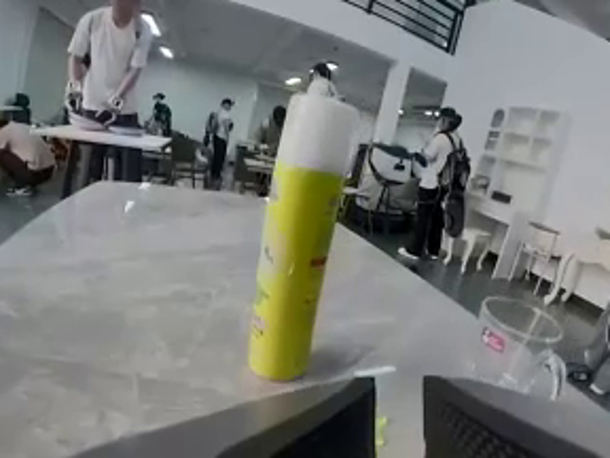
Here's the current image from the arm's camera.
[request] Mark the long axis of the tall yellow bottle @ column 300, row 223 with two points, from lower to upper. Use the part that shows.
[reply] column 277, row 381 and column 332, row 68
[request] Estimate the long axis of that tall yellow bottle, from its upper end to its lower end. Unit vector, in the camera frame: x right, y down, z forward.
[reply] [-0.17, 0.95, 0.26]
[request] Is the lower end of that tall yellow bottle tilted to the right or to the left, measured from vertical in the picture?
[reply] To the left
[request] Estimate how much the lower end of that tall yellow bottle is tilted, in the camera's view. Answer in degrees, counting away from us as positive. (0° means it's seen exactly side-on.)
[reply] 18
